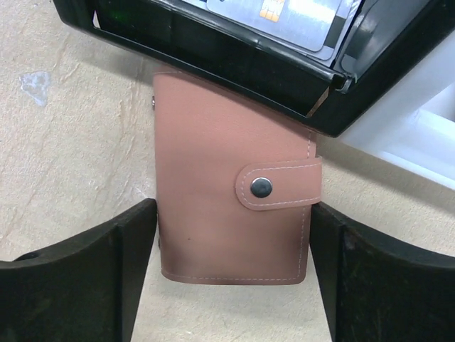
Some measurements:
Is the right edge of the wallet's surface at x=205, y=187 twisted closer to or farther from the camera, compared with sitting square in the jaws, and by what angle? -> Closer by 4°.
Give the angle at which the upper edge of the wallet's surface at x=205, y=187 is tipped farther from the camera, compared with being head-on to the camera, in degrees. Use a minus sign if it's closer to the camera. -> -13
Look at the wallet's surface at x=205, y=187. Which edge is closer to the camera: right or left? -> Right.
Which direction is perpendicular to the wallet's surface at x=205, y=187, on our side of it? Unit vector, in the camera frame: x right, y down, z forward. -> [-0.09, 0.17, -0.98]
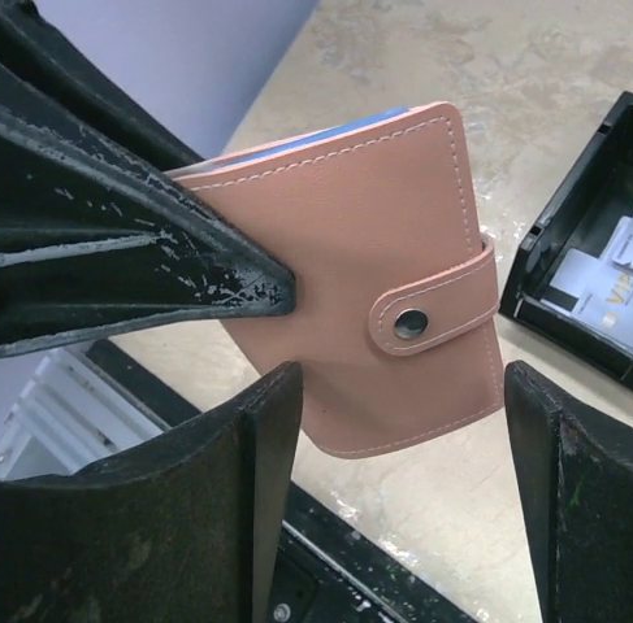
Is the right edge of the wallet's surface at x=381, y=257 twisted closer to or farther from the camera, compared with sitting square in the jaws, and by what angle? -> Farther by 12°.
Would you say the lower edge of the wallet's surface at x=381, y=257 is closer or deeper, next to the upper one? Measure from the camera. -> Deeper.
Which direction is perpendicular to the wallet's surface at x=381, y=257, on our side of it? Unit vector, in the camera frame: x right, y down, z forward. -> [0.06, 0.46, -0.89]
